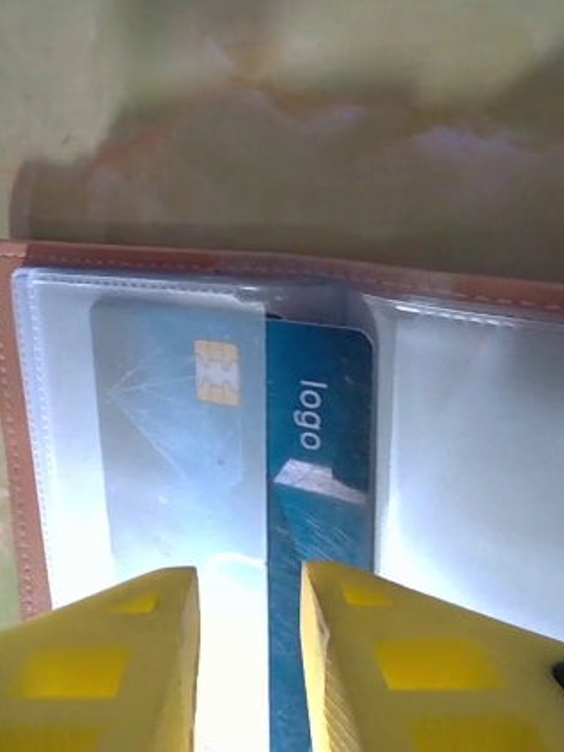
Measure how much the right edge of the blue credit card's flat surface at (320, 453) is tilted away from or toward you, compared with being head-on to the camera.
toward me by 26 deg

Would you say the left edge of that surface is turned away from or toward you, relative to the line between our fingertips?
away from me

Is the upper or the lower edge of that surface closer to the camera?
the upper edge

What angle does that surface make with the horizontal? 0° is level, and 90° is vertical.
2 deg

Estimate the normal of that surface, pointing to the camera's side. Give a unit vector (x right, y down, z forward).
[-0.45, 0.27, -0.85]

